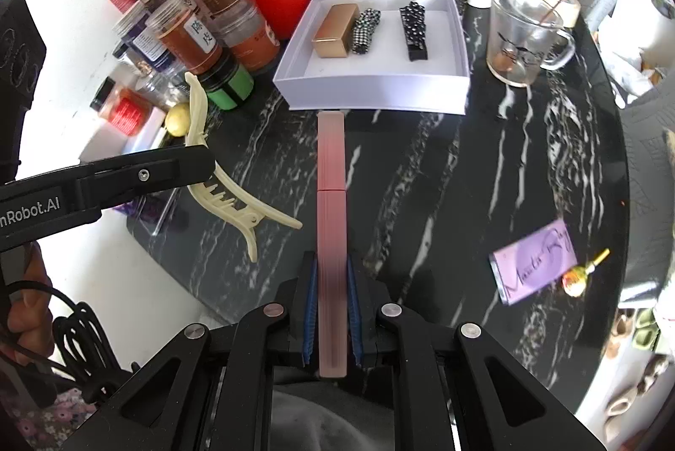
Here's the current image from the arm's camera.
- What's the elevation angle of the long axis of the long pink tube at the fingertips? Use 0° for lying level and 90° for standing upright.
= 12 deg
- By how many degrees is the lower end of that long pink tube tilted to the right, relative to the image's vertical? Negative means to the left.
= 1
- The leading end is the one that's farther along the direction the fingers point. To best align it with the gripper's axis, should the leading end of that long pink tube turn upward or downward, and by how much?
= turn it 67 deg down
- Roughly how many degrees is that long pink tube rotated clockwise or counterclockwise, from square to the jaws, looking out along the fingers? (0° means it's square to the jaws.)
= 2 deg CCW
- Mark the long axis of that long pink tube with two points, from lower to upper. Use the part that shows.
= (335, 377) and (329, 111)
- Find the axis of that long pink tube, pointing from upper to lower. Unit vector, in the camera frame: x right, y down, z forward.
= [0.02, 1.00, 0.00]
